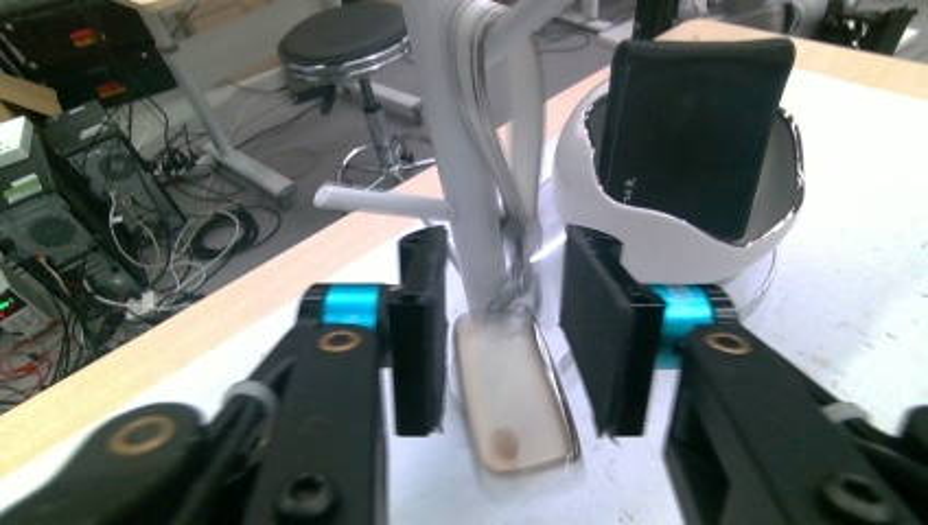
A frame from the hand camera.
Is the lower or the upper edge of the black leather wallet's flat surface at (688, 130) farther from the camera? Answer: the lower edge
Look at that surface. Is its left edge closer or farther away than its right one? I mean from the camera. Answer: closer
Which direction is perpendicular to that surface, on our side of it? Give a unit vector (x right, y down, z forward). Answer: x=0.11, y=0.43, z=-0.89
